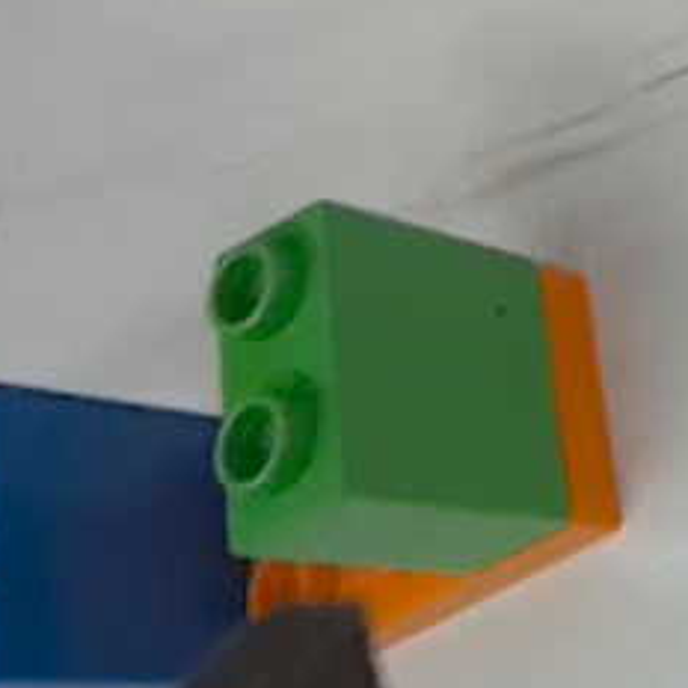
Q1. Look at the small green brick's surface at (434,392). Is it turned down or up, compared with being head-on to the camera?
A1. Up

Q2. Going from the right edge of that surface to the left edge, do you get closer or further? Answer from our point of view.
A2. Closer

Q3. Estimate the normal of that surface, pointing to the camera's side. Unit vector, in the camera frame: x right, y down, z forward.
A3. x=0.69, y=-0.32, z=-0.65

